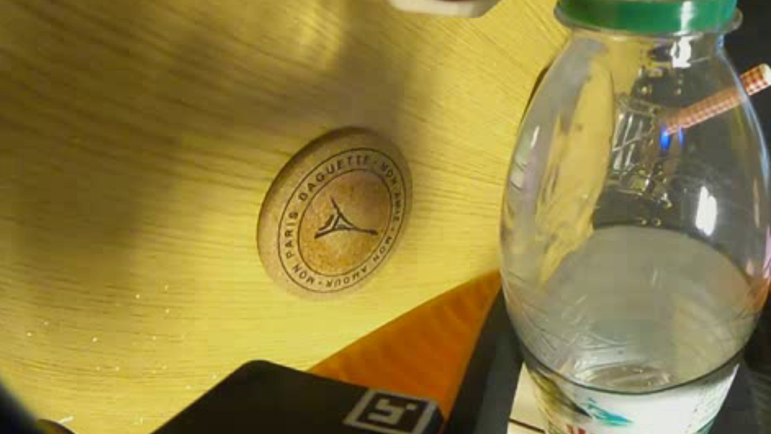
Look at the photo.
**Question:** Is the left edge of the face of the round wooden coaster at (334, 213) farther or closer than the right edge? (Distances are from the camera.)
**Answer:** closer

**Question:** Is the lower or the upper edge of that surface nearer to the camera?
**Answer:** the upper edge

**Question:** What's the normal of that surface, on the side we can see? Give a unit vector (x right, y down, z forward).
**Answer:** (0.74, 0.31, -0.60)

